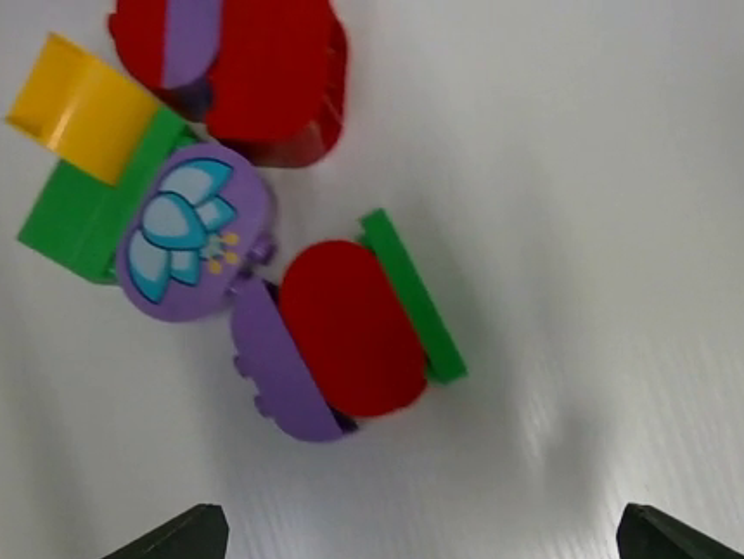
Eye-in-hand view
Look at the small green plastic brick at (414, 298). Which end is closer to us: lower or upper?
the lower end

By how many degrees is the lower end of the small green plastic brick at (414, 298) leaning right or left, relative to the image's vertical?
28 deg right

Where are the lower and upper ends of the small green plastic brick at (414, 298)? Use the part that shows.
(457, 379) and (370, 214)

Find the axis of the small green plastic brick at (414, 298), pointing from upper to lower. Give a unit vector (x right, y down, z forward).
[0.46, 0.87, -0.20]

